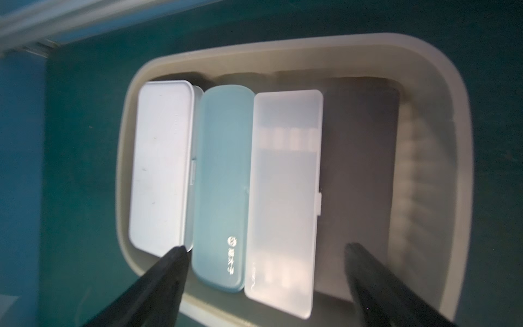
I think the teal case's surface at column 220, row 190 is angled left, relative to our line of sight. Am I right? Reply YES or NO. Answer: YES
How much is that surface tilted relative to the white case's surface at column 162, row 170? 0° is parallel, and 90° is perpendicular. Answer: 0 deg.
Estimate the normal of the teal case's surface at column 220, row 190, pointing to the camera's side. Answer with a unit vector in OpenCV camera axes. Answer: x=-0.31, y=0.01, z=-0.95
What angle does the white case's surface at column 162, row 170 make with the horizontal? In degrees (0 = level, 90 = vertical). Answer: 2 deg.
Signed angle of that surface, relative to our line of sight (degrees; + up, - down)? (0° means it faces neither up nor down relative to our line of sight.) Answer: -3
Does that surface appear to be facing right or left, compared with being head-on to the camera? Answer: Left.
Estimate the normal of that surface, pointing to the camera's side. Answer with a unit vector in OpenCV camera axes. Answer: x=-0.31, y=0.02, z=-0.95
